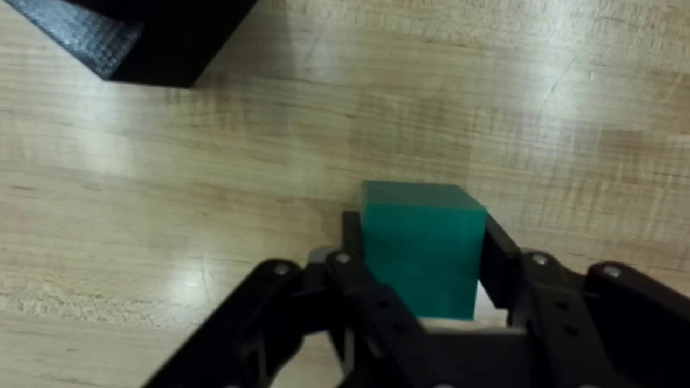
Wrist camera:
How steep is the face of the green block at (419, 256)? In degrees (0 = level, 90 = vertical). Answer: 3 degrees
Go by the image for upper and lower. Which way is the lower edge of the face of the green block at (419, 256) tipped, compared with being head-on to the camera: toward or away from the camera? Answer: Away from the camera
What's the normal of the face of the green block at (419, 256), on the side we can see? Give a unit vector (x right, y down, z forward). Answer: [-0.03, 0.20, -0.98]
